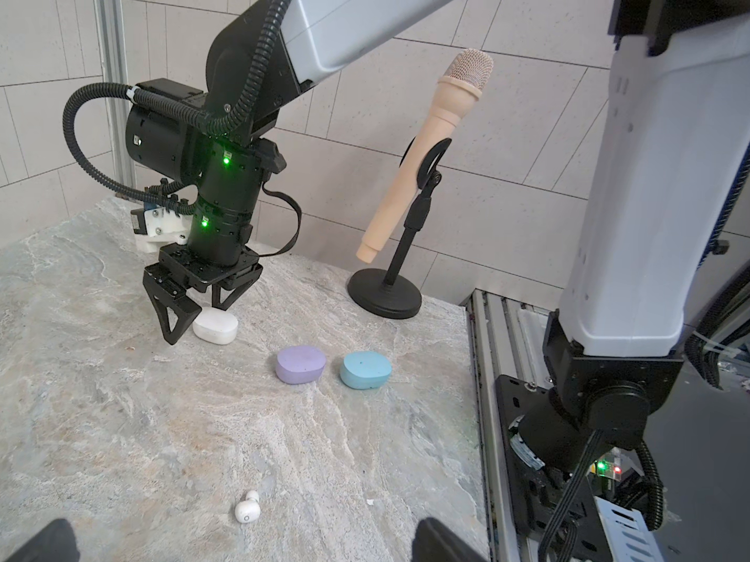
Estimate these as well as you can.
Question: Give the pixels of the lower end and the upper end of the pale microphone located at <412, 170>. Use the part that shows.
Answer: <363, 260> and <477, 49>

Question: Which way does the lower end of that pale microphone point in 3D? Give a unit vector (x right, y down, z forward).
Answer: (-0.47, 0.82, 0.31)

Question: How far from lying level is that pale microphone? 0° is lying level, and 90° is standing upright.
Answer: 76°

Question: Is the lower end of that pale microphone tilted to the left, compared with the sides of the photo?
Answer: yes

